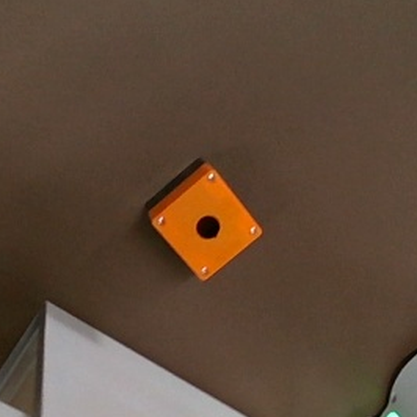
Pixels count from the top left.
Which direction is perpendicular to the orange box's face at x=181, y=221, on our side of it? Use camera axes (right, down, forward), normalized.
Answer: [0.23, 0.20, -0.95]
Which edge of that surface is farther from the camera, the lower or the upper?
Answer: lower
